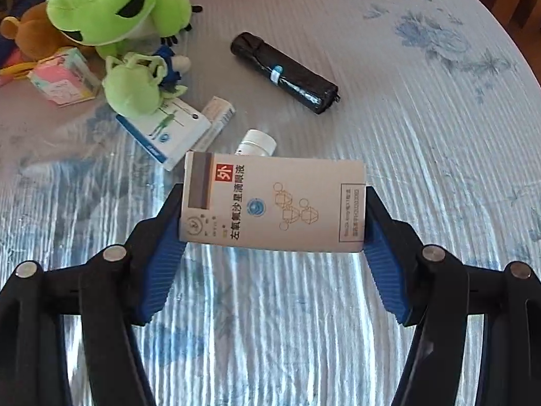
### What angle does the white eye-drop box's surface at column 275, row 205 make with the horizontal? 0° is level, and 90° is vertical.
12 degrees

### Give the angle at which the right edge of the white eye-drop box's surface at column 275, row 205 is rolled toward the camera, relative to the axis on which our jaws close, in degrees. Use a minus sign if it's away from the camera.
3

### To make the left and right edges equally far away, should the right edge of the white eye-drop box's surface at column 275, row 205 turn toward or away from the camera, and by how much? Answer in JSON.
{"turn": "away", "degrees": 2}

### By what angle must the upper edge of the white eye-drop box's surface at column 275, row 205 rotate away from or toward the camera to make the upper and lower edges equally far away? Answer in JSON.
{"turn": "toward", "degrees": 3}

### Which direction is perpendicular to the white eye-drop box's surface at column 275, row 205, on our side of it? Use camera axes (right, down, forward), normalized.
x=-0.04, y=-0.06, z=-1.00

